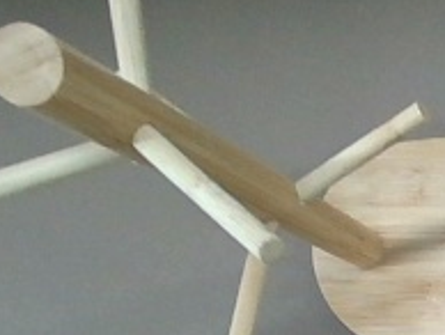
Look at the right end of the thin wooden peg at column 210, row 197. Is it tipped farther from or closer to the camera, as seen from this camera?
closer
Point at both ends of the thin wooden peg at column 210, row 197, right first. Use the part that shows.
column 278, row 256 and column 136, row 131
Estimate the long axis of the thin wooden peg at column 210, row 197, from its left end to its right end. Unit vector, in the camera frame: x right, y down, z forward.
x=0.53, y=0.46, z=-0.71
